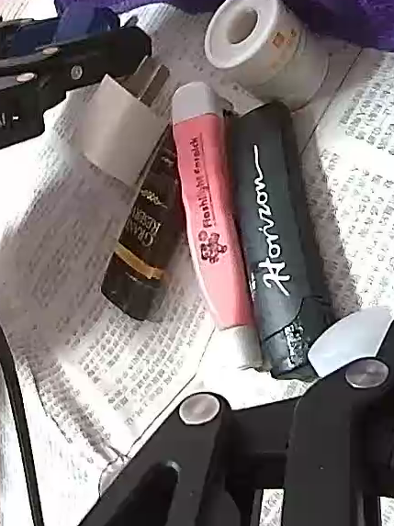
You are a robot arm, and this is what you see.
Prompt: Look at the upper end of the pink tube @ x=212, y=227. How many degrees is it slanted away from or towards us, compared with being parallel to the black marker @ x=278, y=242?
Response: Towards us by 5°

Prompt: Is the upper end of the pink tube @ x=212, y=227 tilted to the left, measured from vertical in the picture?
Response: Yep

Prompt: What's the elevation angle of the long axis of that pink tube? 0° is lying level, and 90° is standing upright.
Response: 7°

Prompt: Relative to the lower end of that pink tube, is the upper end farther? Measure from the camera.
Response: Yep

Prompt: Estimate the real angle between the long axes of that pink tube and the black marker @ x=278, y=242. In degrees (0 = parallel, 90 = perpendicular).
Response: 7°

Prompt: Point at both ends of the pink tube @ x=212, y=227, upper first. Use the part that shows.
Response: x=194, y=82 and x=246, y=369

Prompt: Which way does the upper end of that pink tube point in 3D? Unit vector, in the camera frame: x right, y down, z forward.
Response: (-0.17, -0.95, 0.27)

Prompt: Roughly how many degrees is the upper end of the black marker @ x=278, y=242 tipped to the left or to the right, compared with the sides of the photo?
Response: To the left by 9°

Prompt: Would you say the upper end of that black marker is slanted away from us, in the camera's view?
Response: Yep

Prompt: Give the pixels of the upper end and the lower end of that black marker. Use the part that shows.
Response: x=261, y=103 and x=307, y=380

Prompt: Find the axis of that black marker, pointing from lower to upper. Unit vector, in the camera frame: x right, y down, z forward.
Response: (-0.08, -0.93, 0.35)

